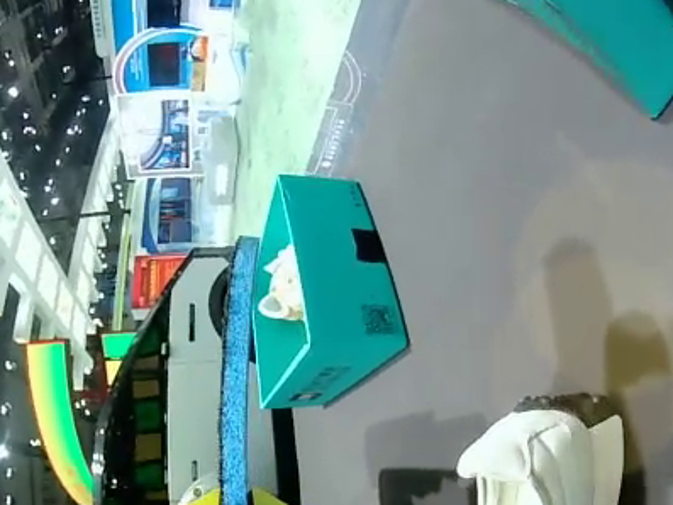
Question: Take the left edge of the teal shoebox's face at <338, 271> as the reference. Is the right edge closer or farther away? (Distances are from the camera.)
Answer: farther away

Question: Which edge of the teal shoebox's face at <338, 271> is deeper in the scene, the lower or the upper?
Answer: the upper edge

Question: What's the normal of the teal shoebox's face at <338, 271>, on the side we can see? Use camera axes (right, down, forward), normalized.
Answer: x=0.34, y=-0.59, z=-0.73

